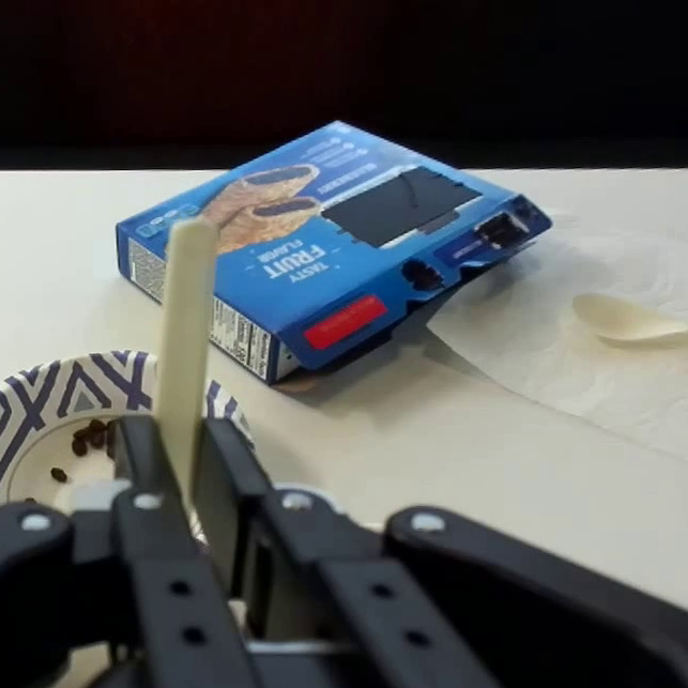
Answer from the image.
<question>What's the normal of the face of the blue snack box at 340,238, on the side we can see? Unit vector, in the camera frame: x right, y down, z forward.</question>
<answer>(0.14, -0.74, -0.66)</answer>
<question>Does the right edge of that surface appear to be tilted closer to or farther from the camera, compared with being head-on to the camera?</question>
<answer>Farther from the camera</answer>
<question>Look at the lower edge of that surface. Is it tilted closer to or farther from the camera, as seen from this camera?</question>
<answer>Closer to the camera</answer>
